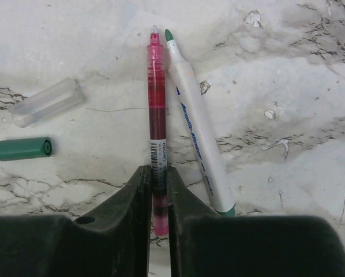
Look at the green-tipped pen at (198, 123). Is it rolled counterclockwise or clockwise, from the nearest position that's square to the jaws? Counterclockwise
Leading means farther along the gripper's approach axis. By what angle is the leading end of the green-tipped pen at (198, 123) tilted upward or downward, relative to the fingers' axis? Upward by 44 degrees
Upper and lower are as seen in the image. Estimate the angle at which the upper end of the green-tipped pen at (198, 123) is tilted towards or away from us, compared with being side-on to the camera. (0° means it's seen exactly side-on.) Towards us by 3 degrees
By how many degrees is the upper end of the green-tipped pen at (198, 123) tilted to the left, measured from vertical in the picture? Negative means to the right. 17
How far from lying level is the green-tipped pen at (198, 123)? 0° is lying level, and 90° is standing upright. 4 degrees
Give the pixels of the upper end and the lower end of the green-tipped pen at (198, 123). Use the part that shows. (168, 29) and (227, 216)
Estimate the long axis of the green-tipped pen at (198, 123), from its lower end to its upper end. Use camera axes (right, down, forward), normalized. [-0.31, -0.95, -0.06]
